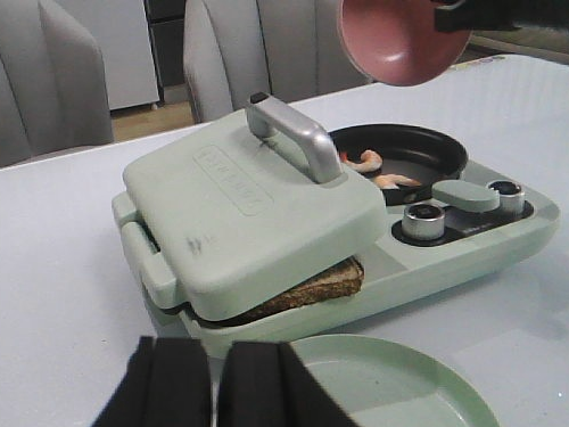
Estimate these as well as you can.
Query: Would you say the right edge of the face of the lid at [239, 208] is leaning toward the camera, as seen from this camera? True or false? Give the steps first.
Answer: Normal (right, down, forward): x=-0.26, y=-0.78, z=-0.58
Result: True
